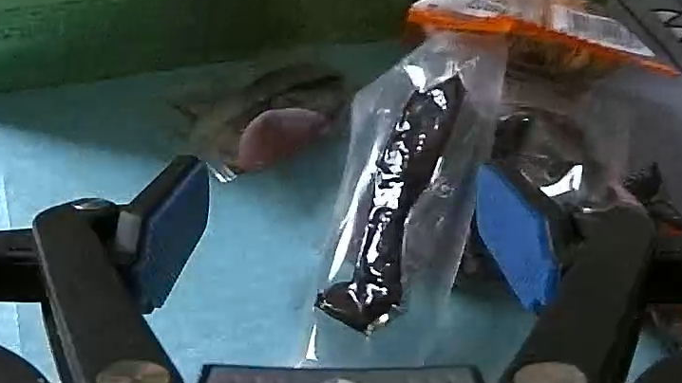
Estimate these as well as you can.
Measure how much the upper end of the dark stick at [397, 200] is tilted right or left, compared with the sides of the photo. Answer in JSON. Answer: {"direction": "right", "degrees": 18}
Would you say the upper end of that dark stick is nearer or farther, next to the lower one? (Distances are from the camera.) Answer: Farther
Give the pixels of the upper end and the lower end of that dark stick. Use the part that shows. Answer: [437, 68] and [354, 330]
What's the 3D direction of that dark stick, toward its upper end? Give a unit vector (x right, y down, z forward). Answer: (0.31, -0.90, 0.32)
